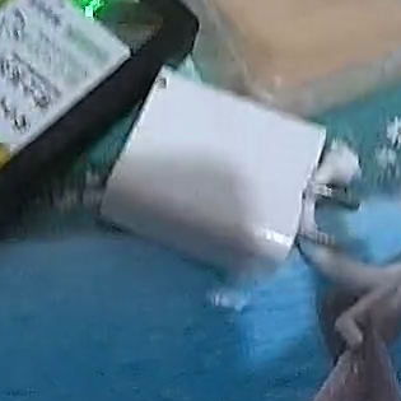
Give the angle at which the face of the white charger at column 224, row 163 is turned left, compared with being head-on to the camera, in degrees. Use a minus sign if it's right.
-14
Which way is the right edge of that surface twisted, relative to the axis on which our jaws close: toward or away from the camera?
Away from the camera
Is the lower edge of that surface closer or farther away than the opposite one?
Closer
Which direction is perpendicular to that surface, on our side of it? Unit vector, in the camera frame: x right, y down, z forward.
x=0.20, y=-0.39, z=-0.90
